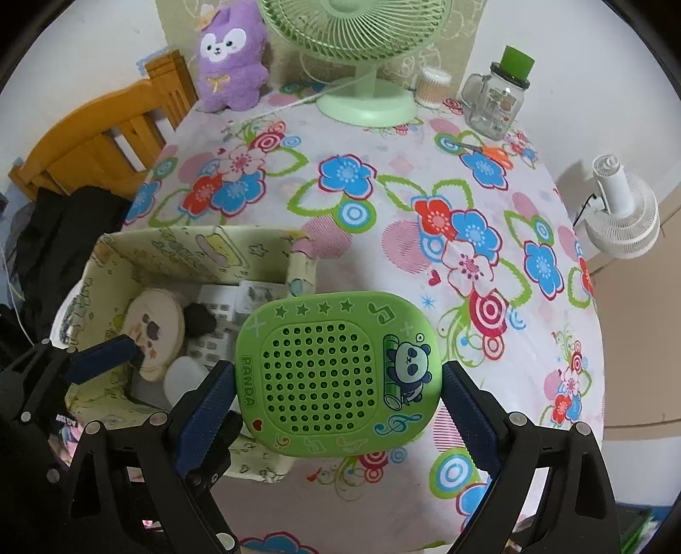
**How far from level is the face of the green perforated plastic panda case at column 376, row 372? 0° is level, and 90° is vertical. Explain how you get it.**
Normal (right, down, forward): (-0.01, -0.27, -0.96)
Up: (0.03, -0.39, -0.92)
Result: 8°.

